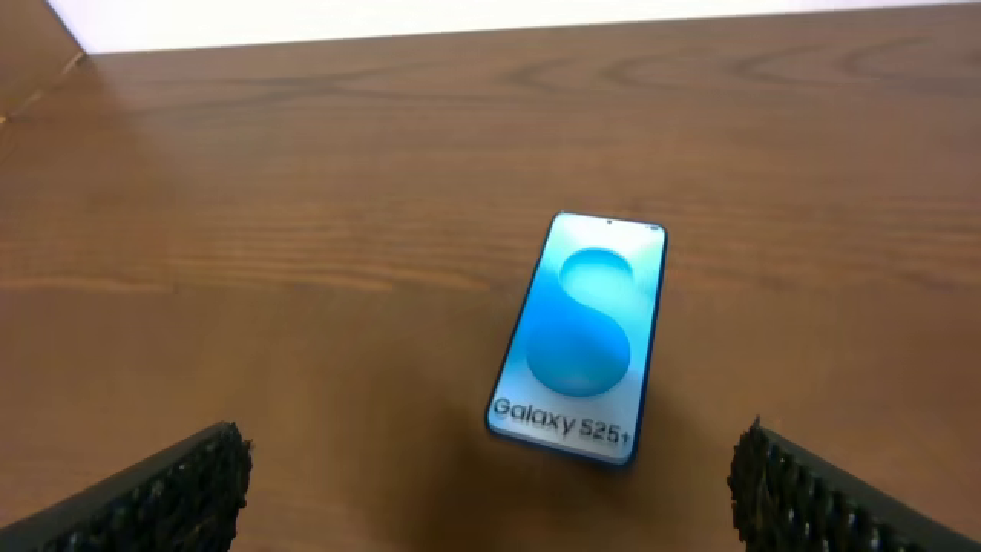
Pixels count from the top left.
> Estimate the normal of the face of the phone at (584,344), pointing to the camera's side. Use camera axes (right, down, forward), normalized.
x=-0.12, y=-0.63, z=-0.77
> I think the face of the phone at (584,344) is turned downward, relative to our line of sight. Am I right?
no
